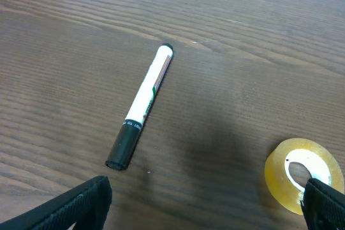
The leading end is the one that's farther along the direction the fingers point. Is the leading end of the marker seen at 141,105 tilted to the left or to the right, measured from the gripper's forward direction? to the right
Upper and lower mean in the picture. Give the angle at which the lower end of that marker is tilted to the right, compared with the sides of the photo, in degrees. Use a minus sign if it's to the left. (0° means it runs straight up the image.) -24
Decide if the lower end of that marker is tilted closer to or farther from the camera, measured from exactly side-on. closer to the camera
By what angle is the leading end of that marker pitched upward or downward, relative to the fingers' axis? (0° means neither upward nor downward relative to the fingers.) 31° upward
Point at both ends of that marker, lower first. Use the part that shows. 113,168 and 168,43
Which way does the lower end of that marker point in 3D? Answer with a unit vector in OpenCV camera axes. [-0.27, 0.82, -0.50]
